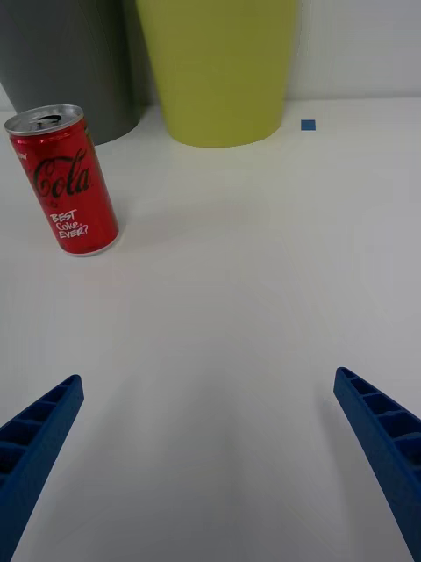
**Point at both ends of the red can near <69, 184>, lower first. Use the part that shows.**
<93, 252> and <42, 107>

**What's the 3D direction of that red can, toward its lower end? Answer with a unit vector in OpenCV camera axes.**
(0.04, 0.72, 0.70)

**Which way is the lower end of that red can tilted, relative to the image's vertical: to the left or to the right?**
Right

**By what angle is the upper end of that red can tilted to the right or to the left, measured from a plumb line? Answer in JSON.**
{"direction": "right", "degrees": 1}

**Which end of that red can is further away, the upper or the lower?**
The lower end

